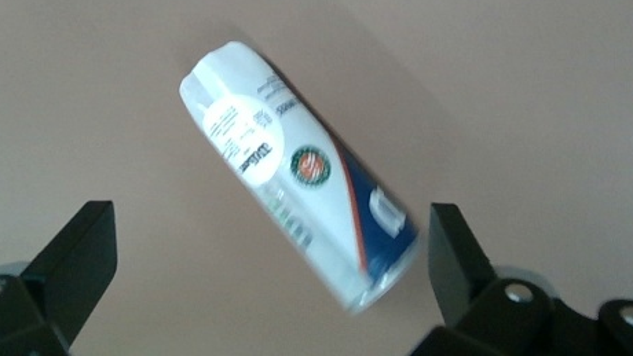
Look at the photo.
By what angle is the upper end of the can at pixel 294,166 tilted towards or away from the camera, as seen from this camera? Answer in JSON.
{"direction": "away", "degrees": 6}

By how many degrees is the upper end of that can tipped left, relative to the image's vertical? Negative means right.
39

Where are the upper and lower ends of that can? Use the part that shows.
205,56 and 390,286

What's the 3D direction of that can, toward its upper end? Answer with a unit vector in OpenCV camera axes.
[-0.64, -0.77, 0.06]

